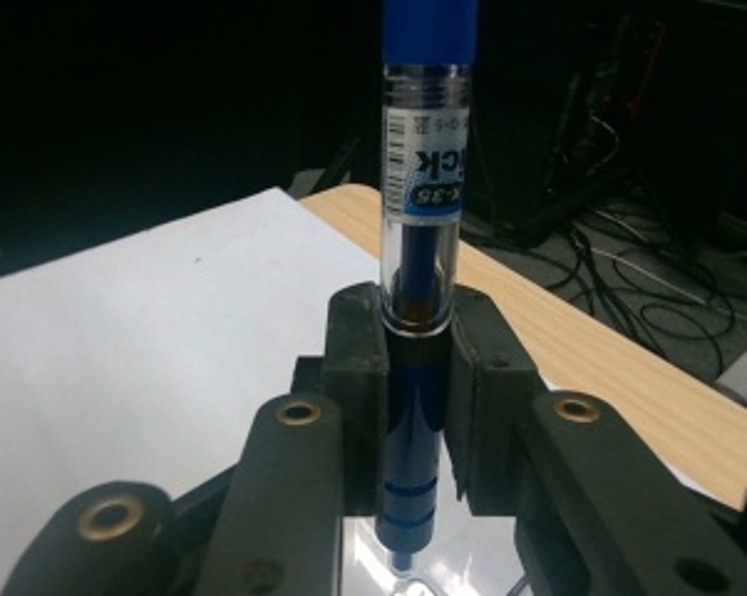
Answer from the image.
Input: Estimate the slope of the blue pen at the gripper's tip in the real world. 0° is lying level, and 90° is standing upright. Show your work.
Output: Ends: upper (431, 0); lower (408, 570)
Axis, lower to upper (right, down, forward): [0.00, -0.93, -0.38]
Up: [0.06, -0.78, -0.63]
Result: 73 deg
